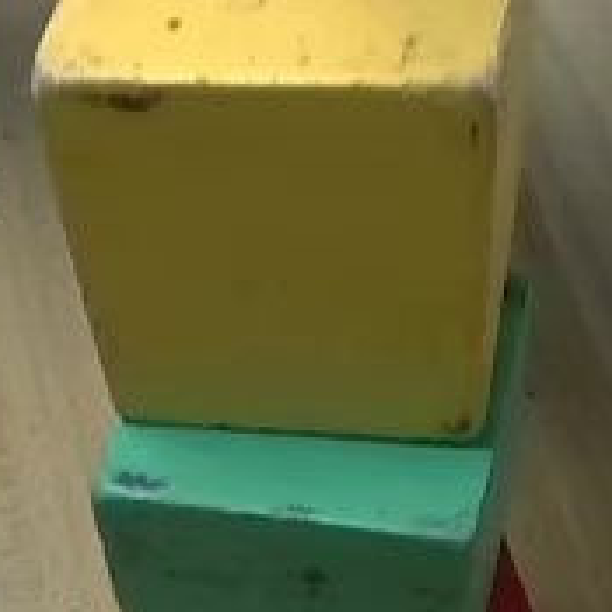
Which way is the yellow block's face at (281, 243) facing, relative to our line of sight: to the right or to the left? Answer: To the left
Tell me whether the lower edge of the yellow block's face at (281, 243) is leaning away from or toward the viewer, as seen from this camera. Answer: Away from the viewer
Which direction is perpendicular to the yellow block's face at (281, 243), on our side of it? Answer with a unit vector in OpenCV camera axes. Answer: x=-0.14, y=0.64, z=-0.76
